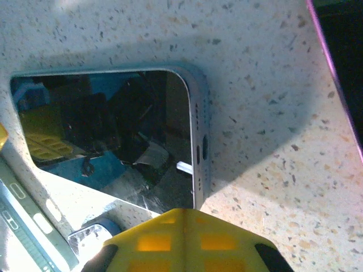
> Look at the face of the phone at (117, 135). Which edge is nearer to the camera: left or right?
The right edge
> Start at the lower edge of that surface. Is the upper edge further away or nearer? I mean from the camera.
Nearer
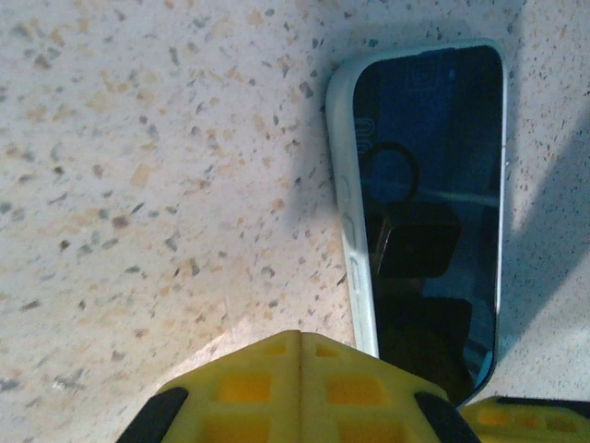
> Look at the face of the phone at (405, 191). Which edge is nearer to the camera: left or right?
The left edge
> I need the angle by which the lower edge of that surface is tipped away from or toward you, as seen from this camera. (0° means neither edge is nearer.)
Away from me by 8 deg
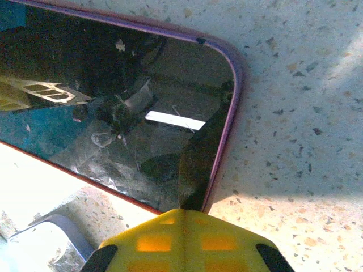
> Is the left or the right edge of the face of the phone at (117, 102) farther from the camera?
The left edge
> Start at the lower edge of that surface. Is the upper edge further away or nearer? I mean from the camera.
Nearer
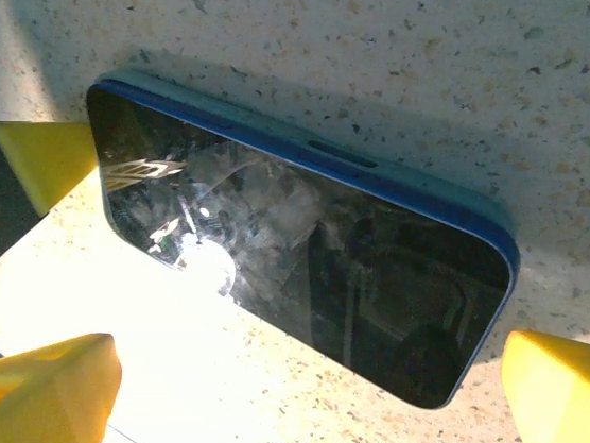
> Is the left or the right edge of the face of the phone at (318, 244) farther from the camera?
The left edge
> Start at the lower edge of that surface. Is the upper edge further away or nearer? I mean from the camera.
Nearer
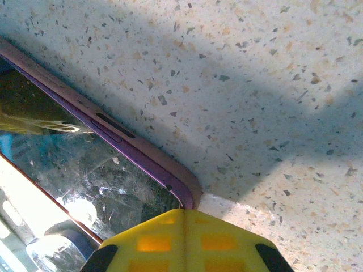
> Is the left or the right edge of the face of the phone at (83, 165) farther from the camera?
The left edge
